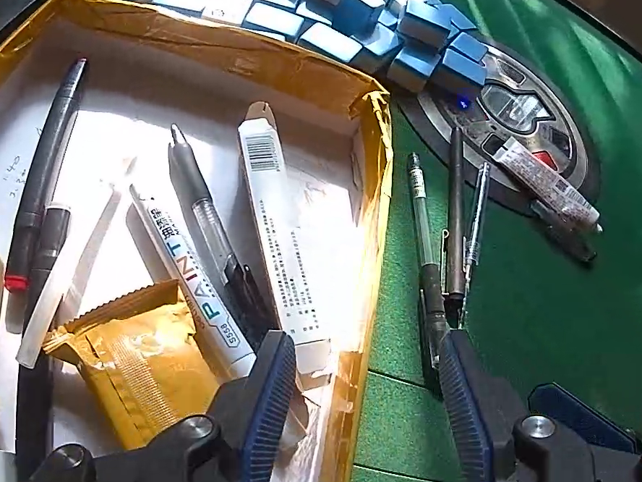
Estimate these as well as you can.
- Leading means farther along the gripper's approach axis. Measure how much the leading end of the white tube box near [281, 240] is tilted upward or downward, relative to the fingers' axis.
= 50 degrees up.
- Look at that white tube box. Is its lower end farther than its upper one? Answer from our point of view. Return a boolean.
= False
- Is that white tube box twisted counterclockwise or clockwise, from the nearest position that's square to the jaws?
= CCW.
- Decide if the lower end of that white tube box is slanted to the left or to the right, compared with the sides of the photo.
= Right.
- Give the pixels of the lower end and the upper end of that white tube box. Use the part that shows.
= [315, 376] and [252, 102]
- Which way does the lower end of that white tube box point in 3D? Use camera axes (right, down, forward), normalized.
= [0.24, 0.89, -0.40]
